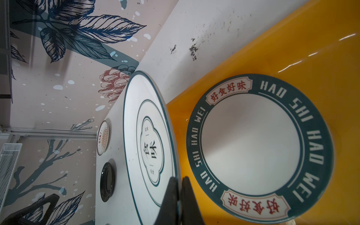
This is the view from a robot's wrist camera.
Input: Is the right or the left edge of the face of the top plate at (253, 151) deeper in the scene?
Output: the left edge
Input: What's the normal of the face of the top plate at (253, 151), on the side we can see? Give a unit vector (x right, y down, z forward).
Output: [-0.70, -0.19, -0.69]
